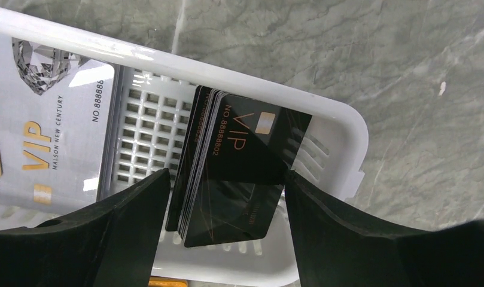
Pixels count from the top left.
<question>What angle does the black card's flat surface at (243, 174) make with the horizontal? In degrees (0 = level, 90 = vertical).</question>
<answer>8°.</answer>
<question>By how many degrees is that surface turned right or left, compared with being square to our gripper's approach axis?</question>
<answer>Right by 14°.</answer>
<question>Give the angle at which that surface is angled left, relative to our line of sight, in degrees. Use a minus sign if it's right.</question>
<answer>-16</answer>
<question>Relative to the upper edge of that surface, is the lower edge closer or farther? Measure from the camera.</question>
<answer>Farther.</answer>
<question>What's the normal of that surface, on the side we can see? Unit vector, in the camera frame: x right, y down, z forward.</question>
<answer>[0.23, 0.38, -0.89]</answer>
